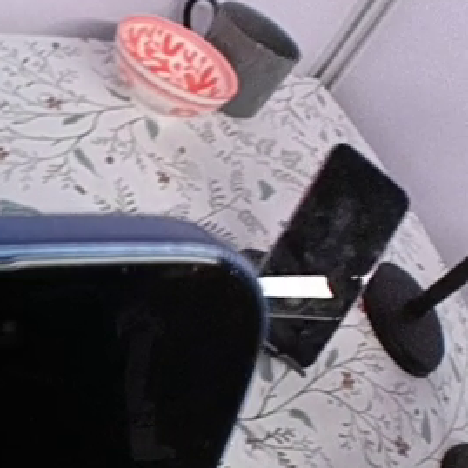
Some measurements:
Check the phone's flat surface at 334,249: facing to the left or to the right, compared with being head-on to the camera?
To the right.
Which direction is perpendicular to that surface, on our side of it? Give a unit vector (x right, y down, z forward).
x=0.18, y=0.01, z=-0.98
